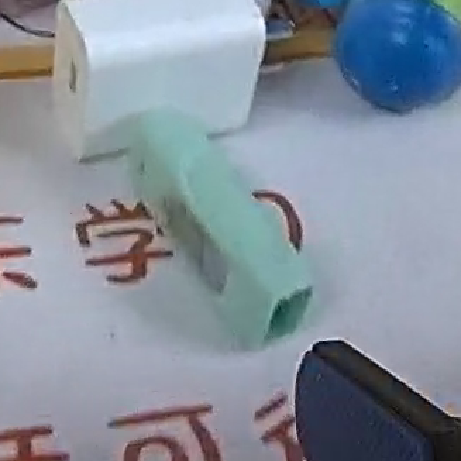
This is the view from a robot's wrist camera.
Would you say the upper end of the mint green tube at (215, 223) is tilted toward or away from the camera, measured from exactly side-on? away
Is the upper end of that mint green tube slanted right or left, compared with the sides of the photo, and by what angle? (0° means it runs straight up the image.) 35° left
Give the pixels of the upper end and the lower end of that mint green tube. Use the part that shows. (137, 112) and (291, 334)
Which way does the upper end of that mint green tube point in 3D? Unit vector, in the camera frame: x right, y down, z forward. x=-0.51, y=-0.73, z=0.45
